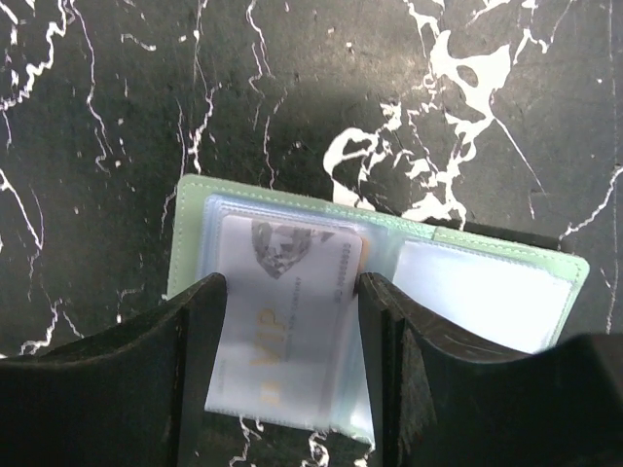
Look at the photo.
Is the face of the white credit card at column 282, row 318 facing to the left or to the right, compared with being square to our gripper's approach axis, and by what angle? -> 7 degrees left
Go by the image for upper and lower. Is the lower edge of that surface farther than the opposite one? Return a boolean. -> true
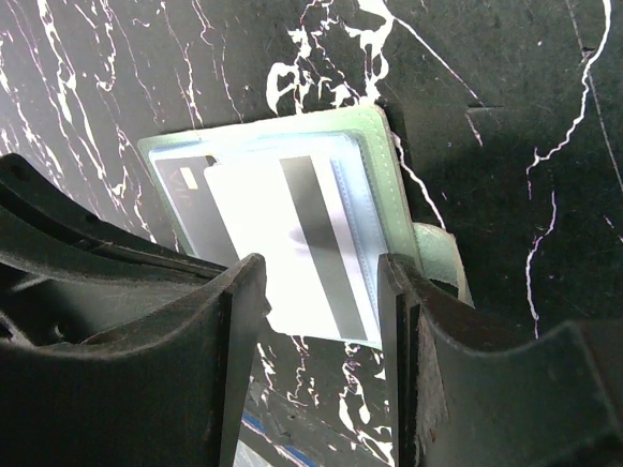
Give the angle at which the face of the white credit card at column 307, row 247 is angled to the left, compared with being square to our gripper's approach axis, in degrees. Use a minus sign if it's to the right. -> 34
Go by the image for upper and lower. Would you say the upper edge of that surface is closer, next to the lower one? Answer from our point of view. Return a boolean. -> true
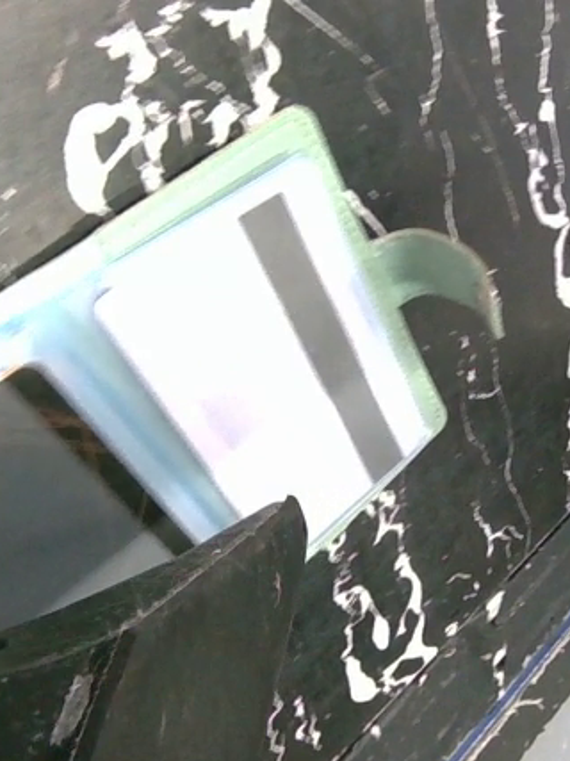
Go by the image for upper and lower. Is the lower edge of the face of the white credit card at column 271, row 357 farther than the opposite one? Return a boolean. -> true
